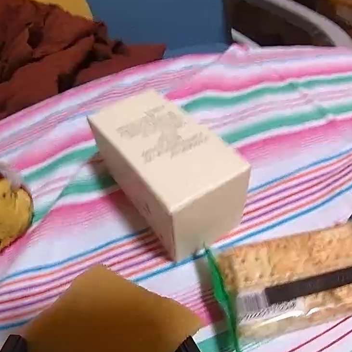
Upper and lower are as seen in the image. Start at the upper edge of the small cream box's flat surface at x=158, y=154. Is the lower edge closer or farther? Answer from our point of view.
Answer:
closer
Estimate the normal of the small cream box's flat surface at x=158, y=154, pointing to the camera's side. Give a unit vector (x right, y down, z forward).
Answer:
(-0.04, -0.68, -0.73)
